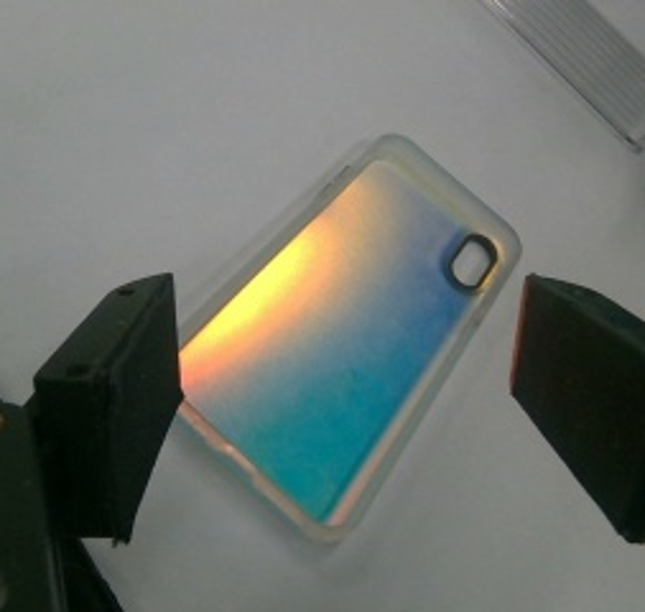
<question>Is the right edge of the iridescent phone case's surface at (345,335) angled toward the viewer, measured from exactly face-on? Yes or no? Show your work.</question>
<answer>Normal (right, down, forward): x=0.40, y=-0.40, z=-0.83
Result: No</answer>
